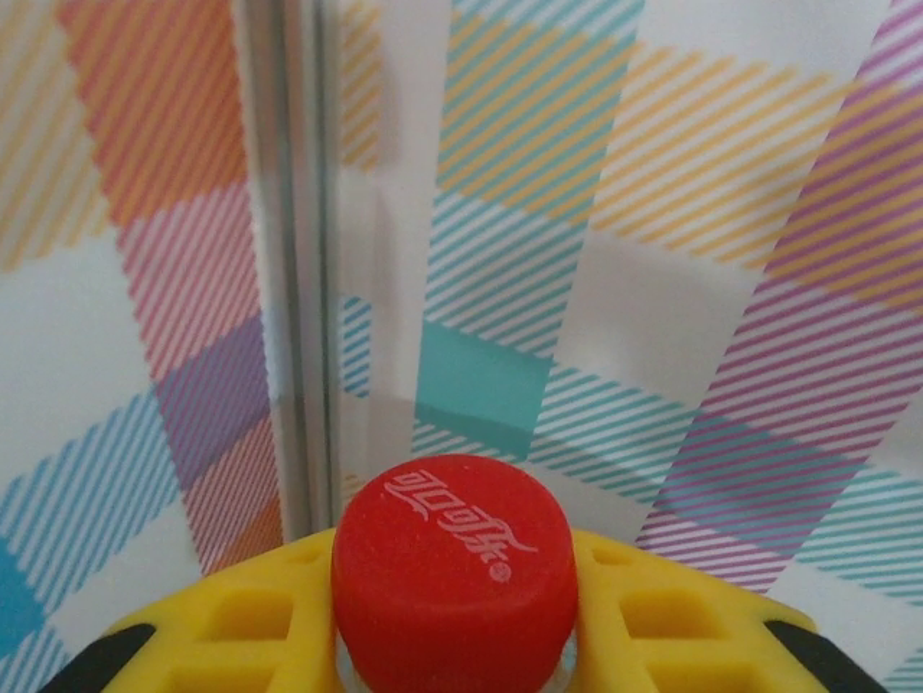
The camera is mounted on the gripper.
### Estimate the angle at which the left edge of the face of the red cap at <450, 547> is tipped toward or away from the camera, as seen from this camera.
away by 1 degree

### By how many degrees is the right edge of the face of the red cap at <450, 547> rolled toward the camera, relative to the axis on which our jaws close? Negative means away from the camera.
0

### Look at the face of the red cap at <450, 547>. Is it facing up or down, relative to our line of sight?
up

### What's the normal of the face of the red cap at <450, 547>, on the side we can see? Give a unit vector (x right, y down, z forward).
x=0.00, y=-0.88, z=-0.48

